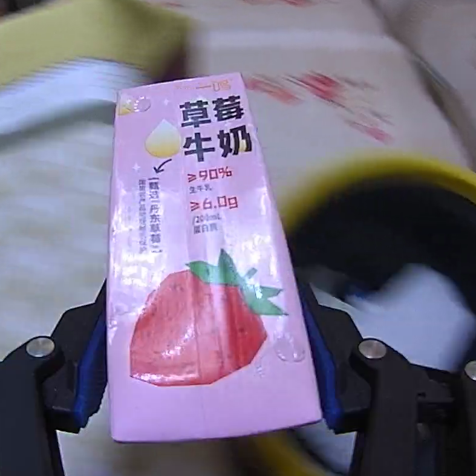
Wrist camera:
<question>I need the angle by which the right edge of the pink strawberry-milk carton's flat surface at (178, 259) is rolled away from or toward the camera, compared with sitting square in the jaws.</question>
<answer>toward the camera by 5°</answer>
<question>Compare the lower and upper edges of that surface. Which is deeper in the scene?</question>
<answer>the upper edge</answer>
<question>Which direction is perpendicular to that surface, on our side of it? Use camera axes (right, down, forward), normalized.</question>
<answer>x=-0.02, y=-0.48, z=-0.88</answer>
